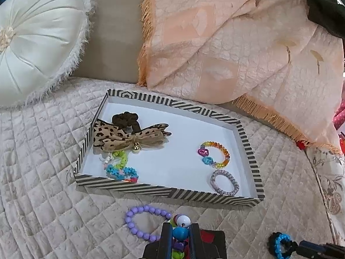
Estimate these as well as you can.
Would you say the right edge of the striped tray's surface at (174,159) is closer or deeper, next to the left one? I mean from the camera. deeper
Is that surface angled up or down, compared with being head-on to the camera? up
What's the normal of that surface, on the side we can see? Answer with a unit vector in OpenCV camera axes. [0.29, -0.71, -0.64]
